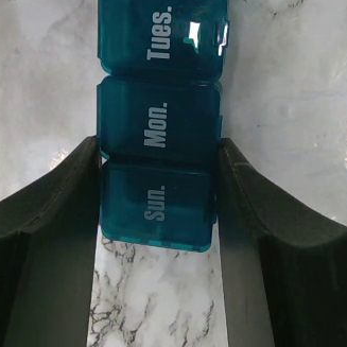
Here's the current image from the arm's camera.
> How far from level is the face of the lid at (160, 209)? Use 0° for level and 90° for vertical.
1°.
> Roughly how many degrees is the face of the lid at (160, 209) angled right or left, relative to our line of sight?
13° left.
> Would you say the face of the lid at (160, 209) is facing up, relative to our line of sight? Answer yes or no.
No.
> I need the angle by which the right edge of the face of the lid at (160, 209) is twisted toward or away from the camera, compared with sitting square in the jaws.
9° toward.
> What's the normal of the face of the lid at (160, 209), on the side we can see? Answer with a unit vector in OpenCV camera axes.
x=-0.18, y=0.37, z=-0.91
